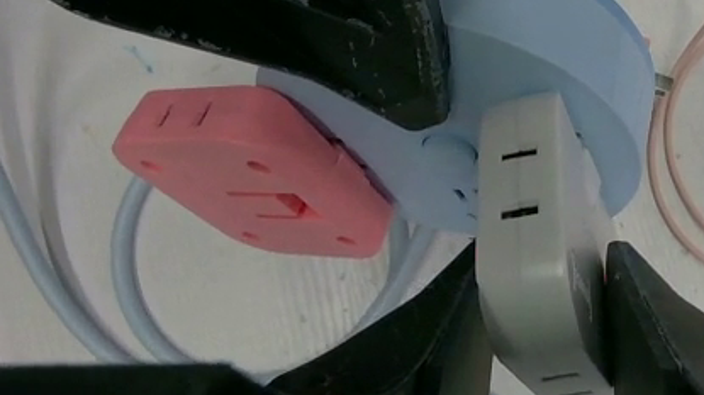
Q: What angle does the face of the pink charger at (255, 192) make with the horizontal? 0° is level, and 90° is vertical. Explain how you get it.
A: Normal (right, down, forward): x=-0.22, y=0.86, z=-0.46
Up: x=-0.22, y=-0.03, z=-0.97
Result: 62 degrees.
